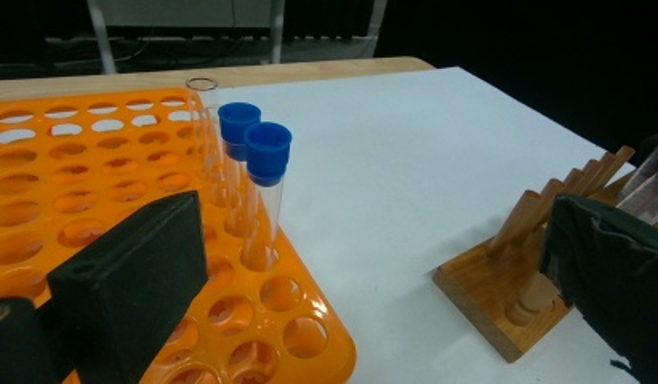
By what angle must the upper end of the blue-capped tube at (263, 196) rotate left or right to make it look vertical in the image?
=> Turn it left by 5°
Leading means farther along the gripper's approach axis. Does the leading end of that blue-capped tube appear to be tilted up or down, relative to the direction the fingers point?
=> Down
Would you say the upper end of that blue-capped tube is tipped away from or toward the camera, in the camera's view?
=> Toward the camera
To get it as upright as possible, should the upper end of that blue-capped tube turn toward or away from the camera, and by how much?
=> Turn it away from the camera by 5°
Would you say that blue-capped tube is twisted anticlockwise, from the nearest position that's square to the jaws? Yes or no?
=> No
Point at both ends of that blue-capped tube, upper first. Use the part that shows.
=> (271, 122) and (256, 271)
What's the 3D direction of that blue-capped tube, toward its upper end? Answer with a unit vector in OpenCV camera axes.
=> (0.20, -0.69, -0.70)
